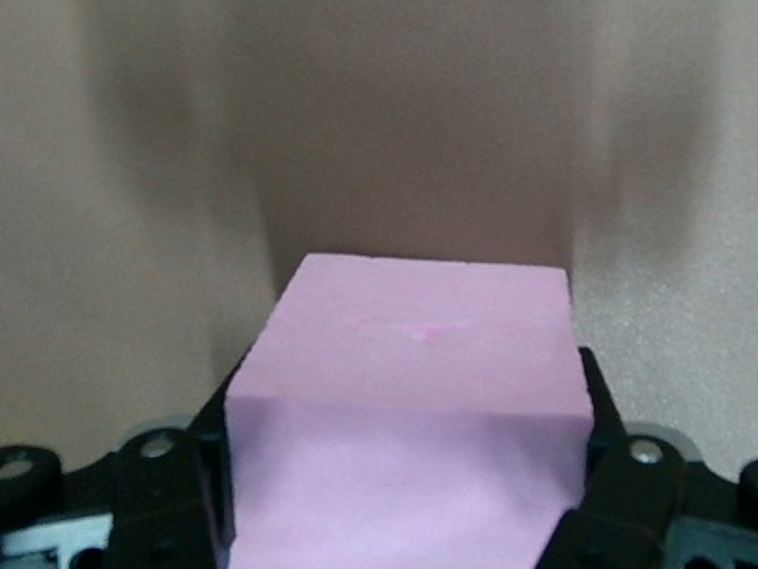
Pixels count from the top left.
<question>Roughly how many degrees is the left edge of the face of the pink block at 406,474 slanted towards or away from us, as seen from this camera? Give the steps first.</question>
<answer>Normal (right, down, forward): [-0.14, 0.39, -0.91]
Result: away by 7 deg</answer>
